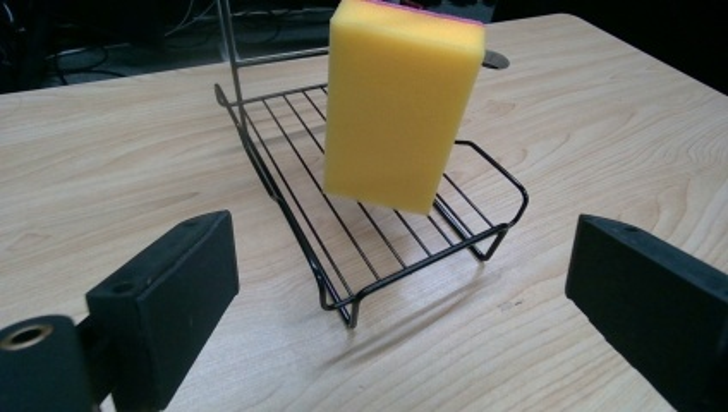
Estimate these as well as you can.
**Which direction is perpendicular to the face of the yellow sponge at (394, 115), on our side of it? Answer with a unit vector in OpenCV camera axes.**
(-0.16, 0.70, -0.70)

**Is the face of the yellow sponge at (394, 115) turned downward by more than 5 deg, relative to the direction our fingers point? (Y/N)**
Y

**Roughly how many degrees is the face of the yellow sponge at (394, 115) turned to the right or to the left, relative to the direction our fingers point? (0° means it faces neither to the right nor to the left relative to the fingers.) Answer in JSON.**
{"direction": "left", "degrees": 10}

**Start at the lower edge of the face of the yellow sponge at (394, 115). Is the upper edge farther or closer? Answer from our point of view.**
closer

